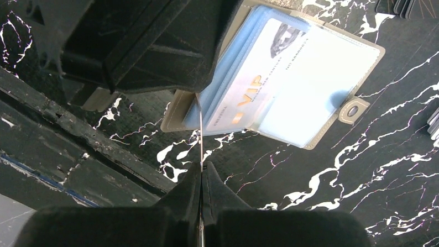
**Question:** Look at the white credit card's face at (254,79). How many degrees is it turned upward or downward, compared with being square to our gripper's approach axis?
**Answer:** 3 degrees downward.

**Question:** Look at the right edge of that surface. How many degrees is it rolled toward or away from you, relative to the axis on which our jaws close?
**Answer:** 32 degrees away from me.

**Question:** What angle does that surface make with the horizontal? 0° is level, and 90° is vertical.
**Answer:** 38 degrees.

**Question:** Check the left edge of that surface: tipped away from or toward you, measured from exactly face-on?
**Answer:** Toward me.

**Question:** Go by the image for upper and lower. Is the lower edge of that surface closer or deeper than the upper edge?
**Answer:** Deeper.

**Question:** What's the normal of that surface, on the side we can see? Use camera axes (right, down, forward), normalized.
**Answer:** x=0.57, y=0.65, z=-0.50

